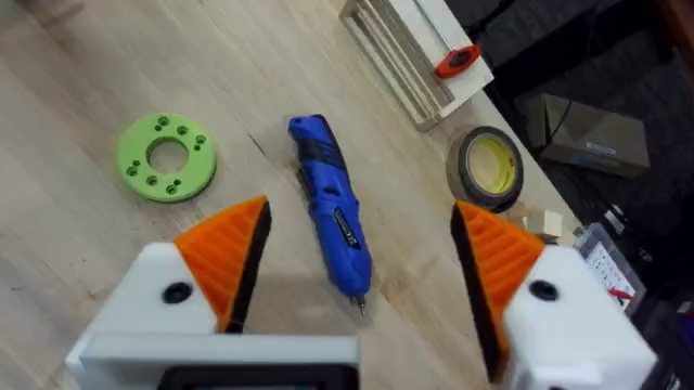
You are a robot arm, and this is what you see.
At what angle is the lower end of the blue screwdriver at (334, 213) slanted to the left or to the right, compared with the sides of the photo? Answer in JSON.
{"direction": "right", "degrees": 16}

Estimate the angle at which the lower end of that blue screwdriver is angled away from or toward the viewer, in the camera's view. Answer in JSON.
{"direction": "toward", "degrees": 5}

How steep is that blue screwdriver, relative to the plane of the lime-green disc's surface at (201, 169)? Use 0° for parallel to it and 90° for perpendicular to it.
2 degrees

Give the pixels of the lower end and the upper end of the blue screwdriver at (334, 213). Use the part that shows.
(363, 314) and (306, 113)

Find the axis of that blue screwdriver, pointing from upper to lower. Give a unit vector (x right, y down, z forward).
[0.27, 0.96, -0.11]

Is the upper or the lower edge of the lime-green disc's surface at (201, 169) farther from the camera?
upper

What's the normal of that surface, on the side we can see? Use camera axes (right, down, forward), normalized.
[0.35, -0.17, -0.92]

